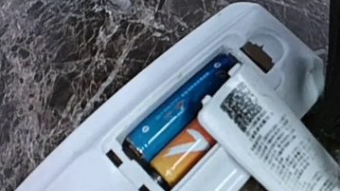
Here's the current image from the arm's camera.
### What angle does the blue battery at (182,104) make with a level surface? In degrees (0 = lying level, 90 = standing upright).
0 degrees

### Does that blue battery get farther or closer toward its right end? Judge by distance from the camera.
Farther

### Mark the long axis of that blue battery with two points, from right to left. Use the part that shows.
(233,56) and (134,154)

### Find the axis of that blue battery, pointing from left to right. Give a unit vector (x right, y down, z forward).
x=0.70, y=-0.65, z=0.29

